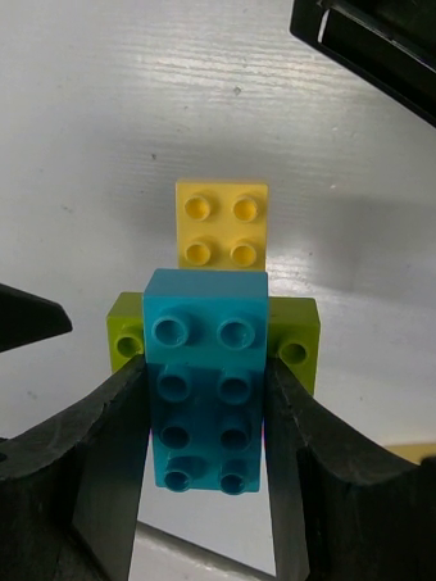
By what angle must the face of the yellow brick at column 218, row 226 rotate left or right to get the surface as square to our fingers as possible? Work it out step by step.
Normal (right, down, forward): x=-0.03, y=0.37, z=-0.93
Fingers: x=0.02, y=-0.75, z=0.66
Result: 0 degrees
